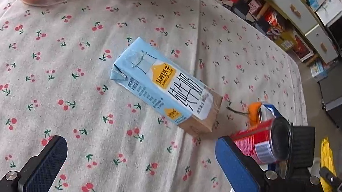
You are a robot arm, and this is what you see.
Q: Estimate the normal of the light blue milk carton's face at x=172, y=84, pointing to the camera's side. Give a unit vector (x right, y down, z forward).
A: [0.38, -0.34, -0.86]
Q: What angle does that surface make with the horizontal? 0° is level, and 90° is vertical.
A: 3 degrees
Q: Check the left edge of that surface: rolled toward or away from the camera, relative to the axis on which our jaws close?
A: toward
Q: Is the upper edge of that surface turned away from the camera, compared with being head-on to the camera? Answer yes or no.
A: yes
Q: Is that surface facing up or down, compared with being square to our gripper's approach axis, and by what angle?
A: 39 degrees up
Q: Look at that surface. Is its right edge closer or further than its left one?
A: further
